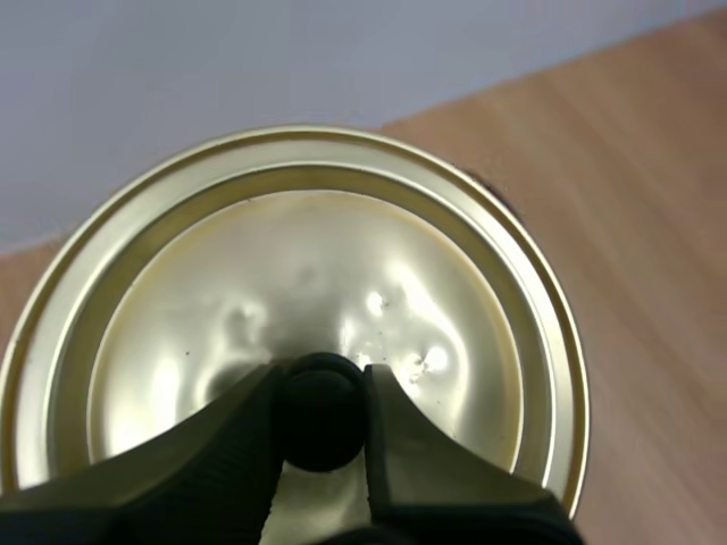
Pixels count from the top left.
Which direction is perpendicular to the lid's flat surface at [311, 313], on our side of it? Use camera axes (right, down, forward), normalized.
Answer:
x=0.08, y=-0.17, z=-0.98
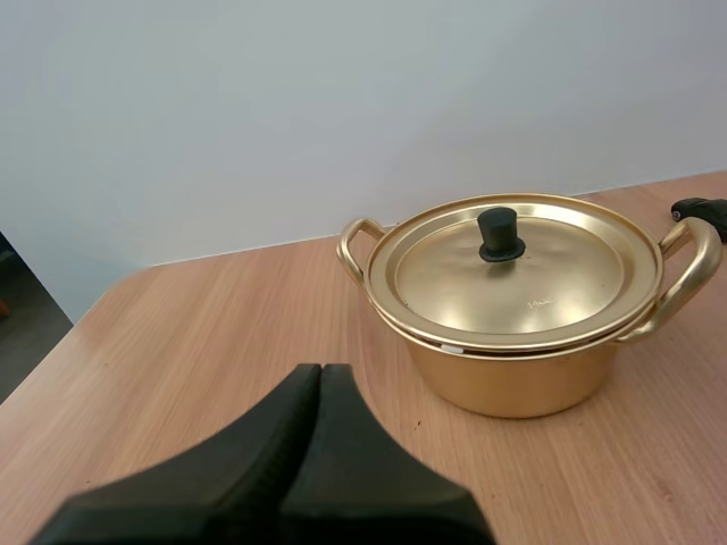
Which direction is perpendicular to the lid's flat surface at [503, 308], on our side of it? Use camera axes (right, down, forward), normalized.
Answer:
x=-0.19, y=-0.83, z=-0.52
